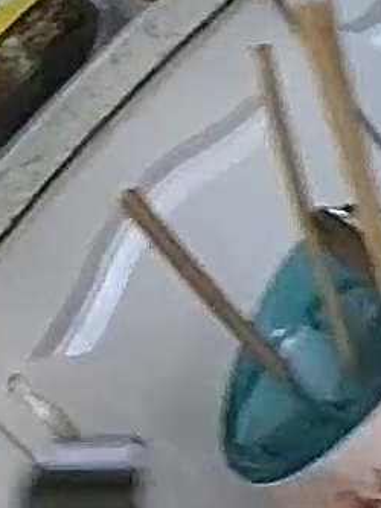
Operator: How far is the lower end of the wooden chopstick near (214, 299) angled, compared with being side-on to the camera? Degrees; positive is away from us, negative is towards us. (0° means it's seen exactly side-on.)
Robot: 0
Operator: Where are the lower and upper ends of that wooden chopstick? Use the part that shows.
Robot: (311, 404) and (123, 190)
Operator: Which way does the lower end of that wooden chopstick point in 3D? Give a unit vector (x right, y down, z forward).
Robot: (0.68, 0.73, -0.05)
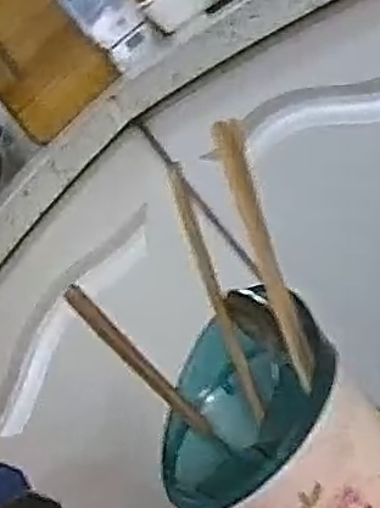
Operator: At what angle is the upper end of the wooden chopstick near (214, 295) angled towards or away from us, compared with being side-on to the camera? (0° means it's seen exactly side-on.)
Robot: away by 1 degree
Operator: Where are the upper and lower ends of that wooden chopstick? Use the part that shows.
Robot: (172, 166) and (263, 421)
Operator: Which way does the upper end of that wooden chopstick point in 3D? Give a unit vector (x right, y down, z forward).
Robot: (-0.35, -0.94, 0.07)
